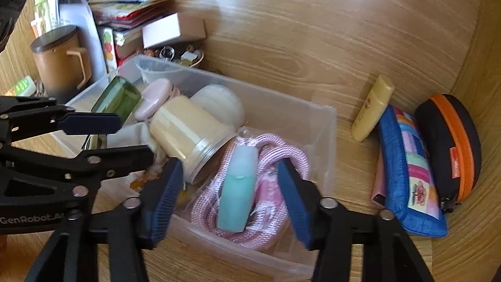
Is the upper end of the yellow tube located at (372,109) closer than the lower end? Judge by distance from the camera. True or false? true
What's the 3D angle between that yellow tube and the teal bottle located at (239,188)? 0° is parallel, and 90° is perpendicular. 68 degrees
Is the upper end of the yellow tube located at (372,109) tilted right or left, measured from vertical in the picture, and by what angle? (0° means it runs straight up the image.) right by 28 degrees
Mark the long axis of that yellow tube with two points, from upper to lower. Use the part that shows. (388,77) and (355,140)
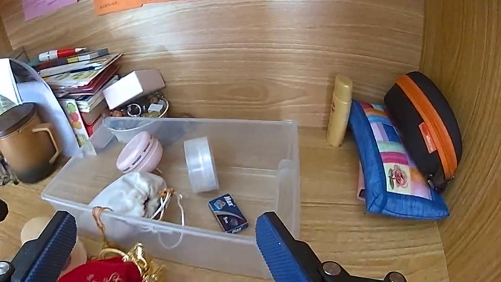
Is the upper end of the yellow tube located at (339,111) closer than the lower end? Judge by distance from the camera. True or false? true
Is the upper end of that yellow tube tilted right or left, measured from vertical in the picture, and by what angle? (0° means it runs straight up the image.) right by 9 degrees
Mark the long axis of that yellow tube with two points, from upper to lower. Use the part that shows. (344,75) and (333,147)
